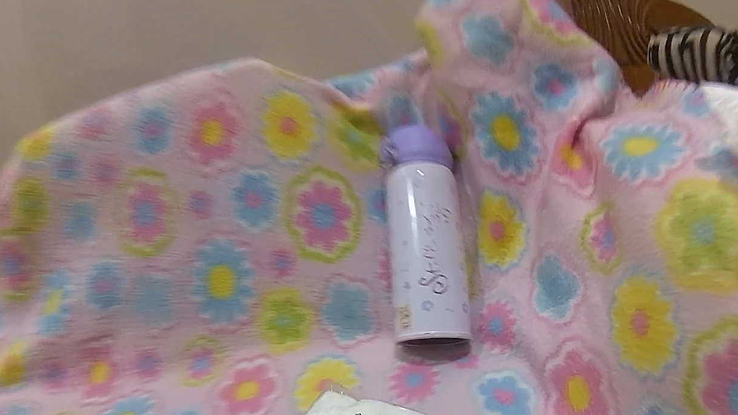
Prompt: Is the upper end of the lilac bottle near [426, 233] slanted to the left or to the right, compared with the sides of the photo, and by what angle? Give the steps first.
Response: Ends: upper [417, 125]; lower [430, 343]
Result: 3° left

